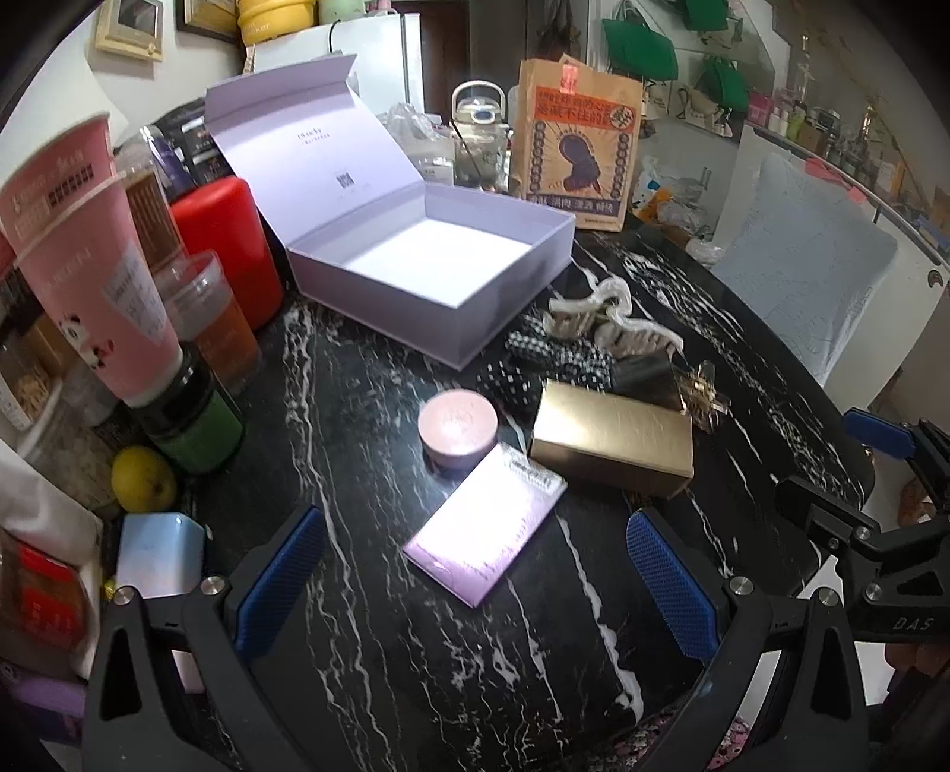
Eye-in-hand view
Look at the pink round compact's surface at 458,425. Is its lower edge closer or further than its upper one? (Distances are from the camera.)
closer
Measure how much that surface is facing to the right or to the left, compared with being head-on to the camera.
2° to the left
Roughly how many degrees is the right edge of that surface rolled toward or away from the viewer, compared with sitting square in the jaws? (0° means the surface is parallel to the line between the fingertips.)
1° toward the viewer
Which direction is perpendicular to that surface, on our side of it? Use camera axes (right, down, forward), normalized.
x=0.00, y=-0.63, z=-0.78
